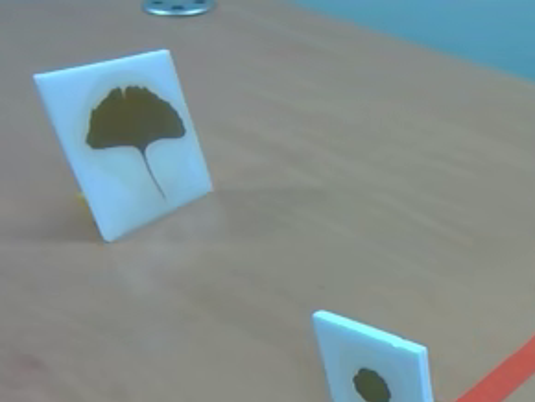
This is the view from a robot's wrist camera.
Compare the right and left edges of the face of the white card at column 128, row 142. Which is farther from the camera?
The right edge.
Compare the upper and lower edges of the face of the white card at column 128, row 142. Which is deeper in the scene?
The lower edge.
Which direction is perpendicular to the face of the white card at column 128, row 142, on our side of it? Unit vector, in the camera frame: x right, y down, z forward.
x=0.65, y=0.28, z=-0.71
